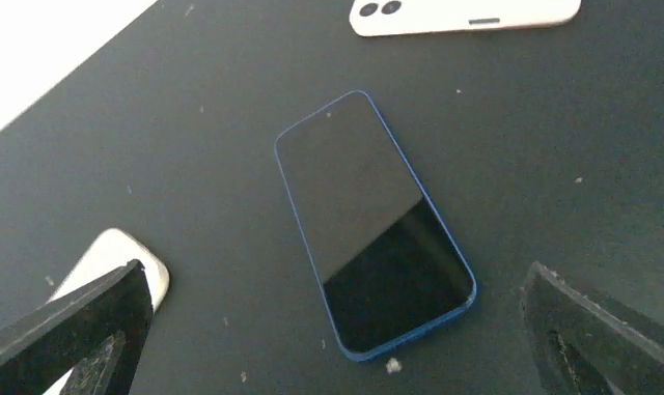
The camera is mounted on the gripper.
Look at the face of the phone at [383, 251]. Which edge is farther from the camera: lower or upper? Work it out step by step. Normal (right, down, forward): x=-0.43, y=-0.41, z=-0.80
Result: the upper edge
